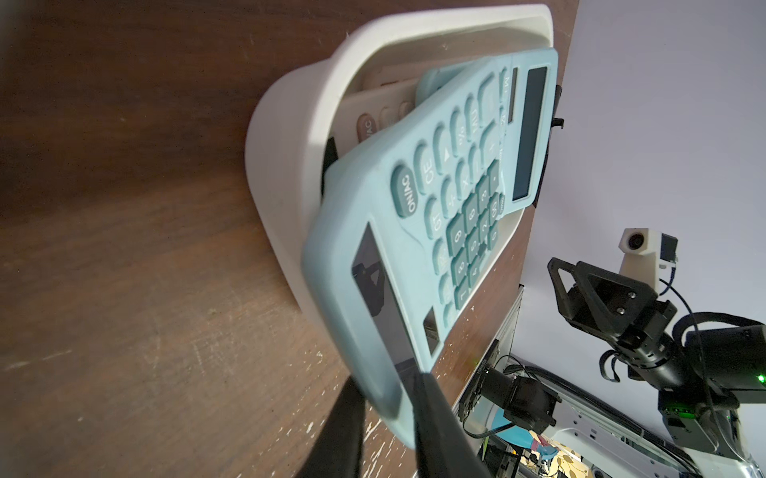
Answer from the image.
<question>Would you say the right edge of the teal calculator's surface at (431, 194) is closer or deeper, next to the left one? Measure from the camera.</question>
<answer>deeper</answer>
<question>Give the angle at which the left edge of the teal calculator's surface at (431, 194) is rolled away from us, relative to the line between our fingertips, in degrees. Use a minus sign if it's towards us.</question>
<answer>-53</answer>
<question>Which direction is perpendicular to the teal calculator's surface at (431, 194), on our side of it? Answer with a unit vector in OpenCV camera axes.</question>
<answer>x=0.79, y=0.13, z=-0.60</answer>
